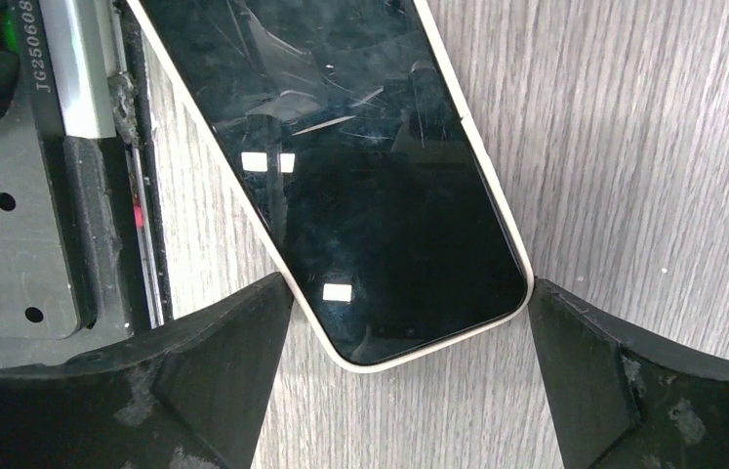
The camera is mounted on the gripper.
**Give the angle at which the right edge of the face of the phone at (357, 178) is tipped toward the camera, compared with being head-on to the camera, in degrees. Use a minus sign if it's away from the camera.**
7

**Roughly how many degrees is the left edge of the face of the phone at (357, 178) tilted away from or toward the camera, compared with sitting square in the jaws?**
1 degree toward

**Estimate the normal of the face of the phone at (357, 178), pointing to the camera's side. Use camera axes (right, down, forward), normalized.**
[-0.10, 0.27, -0.96]

